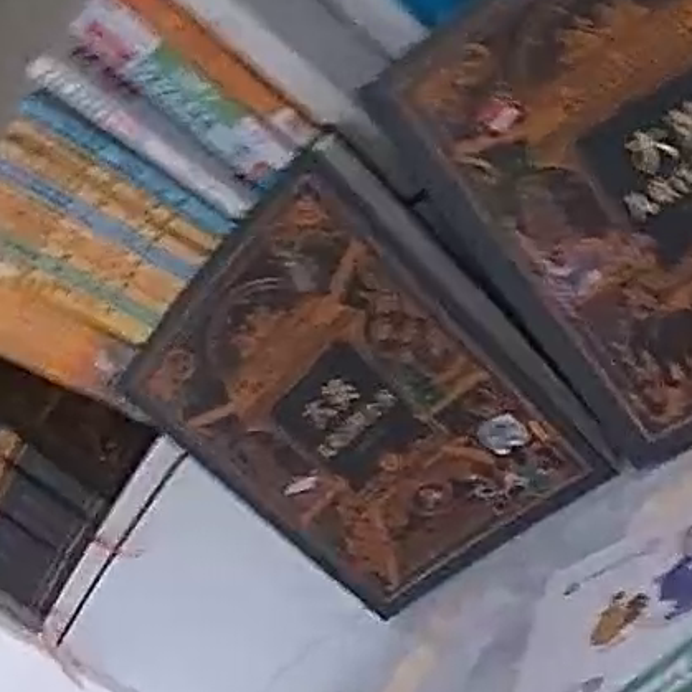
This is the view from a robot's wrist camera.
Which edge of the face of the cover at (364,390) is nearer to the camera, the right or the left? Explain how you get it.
Normal (right, down, forward): (-0.40, 0.53, -0.75)
Result: the right edge
